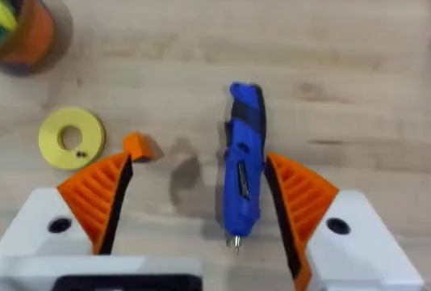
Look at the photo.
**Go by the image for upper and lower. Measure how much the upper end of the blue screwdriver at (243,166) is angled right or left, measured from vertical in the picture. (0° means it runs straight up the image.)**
Right by 6 degrees.

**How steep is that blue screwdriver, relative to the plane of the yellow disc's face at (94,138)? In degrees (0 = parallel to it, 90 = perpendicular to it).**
2 degrees.

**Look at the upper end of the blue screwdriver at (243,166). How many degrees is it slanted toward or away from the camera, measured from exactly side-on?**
Away from the camera by 4 degrees.

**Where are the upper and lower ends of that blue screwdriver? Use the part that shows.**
(252,83) and (234,252)

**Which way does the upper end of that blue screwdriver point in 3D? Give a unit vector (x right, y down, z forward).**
x=0.12, y=-0.99, z=0.12

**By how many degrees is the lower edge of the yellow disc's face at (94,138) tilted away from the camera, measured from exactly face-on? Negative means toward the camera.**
-6

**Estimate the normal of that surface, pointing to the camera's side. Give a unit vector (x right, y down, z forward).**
x=0.04, y=-0.08, z=-1.00

